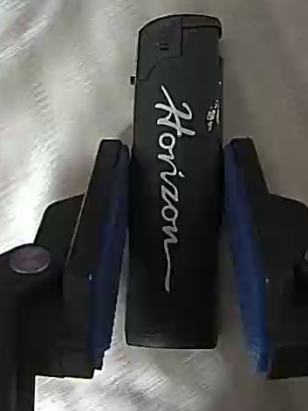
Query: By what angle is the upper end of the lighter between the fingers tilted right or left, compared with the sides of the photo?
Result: right by 2°
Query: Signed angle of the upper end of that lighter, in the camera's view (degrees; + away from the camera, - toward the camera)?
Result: 6
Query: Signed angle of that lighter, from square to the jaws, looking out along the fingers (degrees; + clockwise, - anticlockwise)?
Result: 2
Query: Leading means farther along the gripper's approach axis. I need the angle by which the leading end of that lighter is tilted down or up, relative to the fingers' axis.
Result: up by 52°
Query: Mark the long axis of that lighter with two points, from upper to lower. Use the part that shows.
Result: column 179, row 13 and column 170, row 349
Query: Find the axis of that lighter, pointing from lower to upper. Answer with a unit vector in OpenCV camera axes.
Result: [0.04, -1.00, 0.04]
